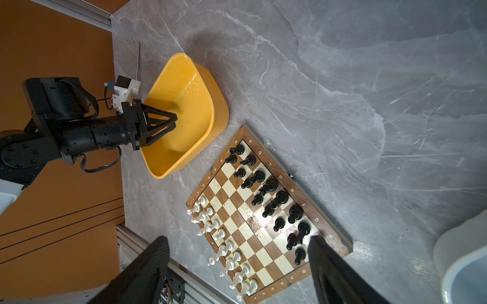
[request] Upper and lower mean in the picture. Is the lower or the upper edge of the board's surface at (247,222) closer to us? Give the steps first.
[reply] Normal (right, down, forward): [-0.52, 0.11, -0.85]
Result: the upper edge
